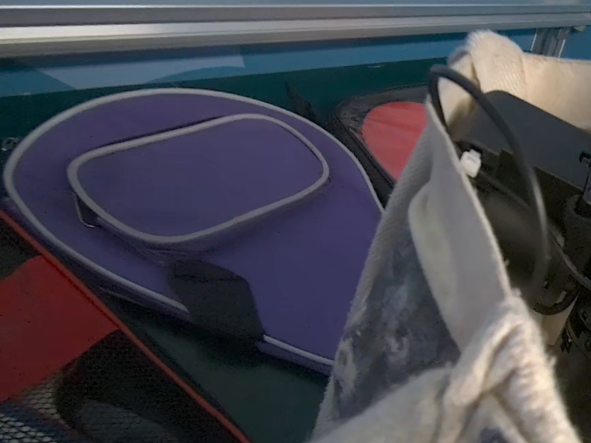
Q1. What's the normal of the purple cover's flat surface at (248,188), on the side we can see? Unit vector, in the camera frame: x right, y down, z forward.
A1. (0.04, -0.61, -0.79)

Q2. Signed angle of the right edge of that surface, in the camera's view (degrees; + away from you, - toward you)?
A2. 0

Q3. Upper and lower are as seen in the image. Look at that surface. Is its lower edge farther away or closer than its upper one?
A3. Closer

